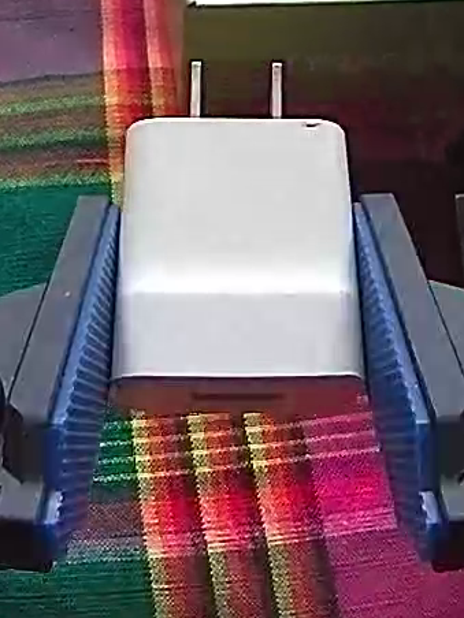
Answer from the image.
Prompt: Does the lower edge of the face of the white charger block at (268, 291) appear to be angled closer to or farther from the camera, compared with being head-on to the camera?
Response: Closer

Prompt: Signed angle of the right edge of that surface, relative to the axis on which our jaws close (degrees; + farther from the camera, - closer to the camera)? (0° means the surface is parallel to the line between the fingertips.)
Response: -2

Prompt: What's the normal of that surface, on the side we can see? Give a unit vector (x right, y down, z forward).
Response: x=-0.02, y=-0.29, z=-0.96

